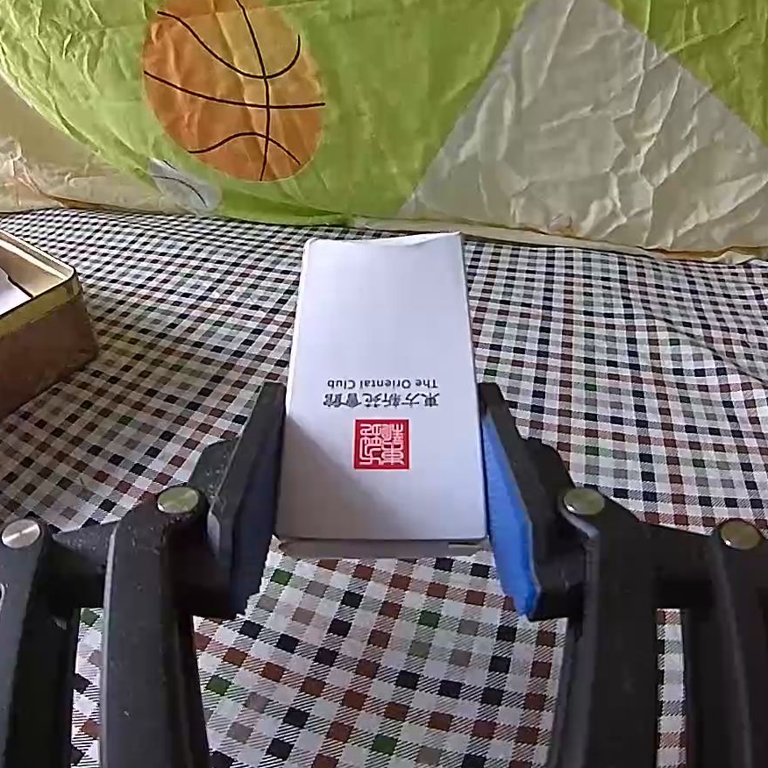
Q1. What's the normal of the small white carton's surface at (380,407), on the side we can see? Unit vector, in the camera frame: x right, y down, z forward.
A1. x=-0.05, y=-0.40, z=-0.92

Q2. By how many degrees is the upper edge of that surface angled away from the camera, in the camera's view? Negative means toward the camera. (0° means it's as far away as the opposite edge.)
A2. 21

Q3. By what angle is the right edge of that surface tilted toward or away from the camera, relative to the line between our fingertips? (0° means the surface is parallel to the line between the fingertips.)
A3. toward by 4 deg

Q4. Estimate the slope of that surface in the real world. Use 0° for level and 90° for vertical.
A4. 27 deg

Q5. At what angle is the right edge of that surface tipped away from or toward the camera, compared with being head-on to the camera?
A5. toward by 3 deg

